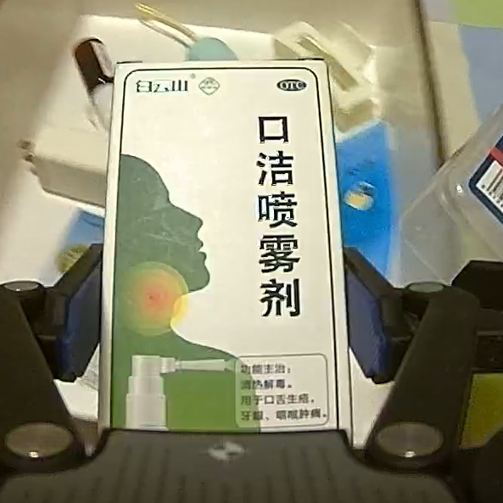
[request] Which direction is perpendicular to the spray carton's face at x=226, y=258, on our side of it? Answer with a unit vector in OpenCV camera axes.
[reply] [0.03, -0.21, -0.98]
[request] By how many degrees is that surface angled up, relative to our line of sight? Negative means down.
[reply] 11
